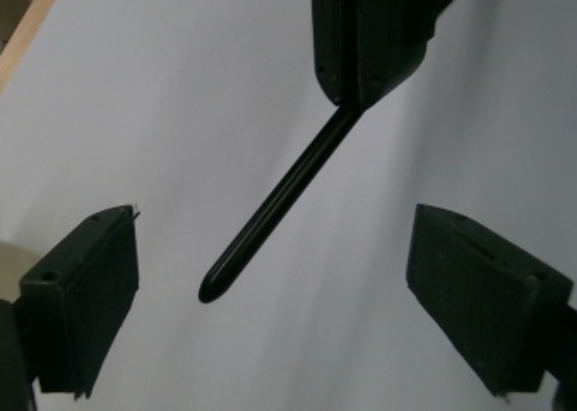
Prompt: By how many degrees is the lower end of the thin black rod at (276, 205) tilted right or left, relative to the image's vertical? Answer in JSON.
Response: {"direction": "left", "degrees": 38}

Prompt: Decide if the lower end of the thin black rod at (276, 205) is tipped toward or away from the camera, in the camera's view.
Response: toward

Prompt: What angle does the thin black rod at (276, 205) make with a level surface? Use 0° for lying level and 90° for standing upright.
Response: 7 deg

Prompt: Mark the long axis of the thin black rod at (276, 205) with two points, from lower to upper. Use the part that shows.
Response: (202, 301) and (354, 104)

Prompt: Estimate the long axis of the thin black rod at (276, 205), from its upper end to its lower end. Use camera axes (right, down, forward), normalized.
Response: (-0.58, 0.77, -0.27)

